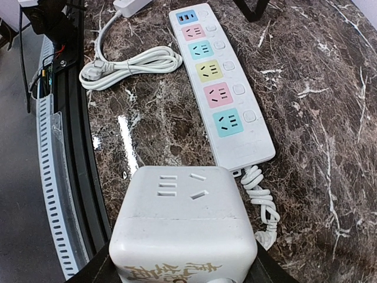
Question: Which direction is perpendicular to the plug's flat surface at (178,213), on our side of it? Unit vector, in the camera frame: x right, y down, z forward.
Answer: x=0.08, y=-0.90, z=-0.43

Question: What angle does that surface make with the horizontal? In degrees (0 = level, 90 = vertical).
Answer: 52°

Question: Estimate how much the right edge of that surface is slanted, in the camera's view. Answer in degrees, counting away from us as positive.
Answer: 4

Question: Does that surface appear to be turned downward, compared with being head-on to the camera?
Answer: No

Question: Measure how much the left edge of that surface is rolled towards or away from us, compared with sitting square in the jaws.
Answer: Towards by 4°

